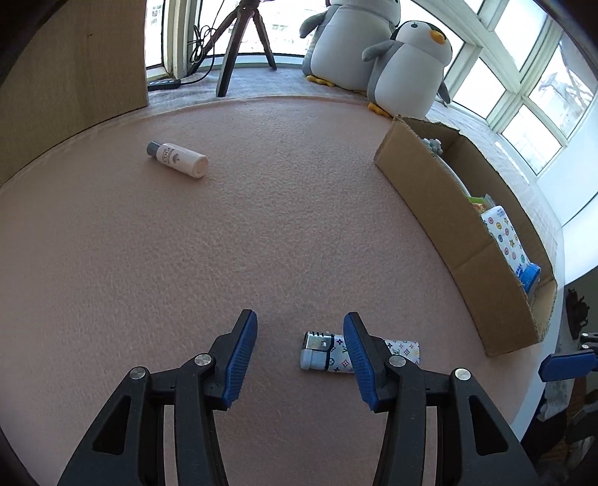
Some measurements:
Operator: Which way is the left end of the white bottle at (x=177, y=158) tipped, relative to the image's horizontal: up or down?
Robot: Up.
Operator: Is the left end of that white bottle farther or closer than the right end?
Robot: Farther.
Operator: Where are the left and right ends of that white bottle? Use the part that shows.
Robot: (x=147, y=145) and (x=206, y=171)
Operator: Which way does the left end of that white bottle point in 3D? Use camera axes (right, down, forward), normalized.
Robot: (-0.88, -0.47, 0.07)
